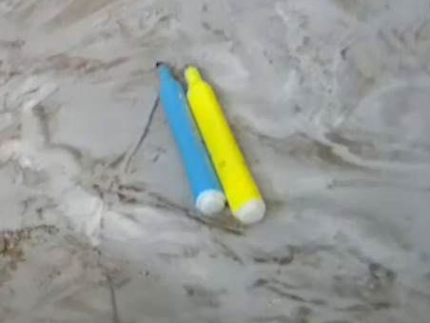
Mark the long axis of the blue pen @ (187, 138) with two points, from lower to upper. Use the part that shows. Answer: (215, 214) and (159, 63)
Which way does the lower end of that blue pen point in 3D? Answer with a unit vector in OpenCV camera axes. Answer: x=0.26, y=0.72, z=-0.65
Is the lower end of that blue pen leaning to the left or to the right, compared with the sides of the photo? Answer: right
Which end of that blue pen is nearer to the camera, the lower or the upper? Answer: lower
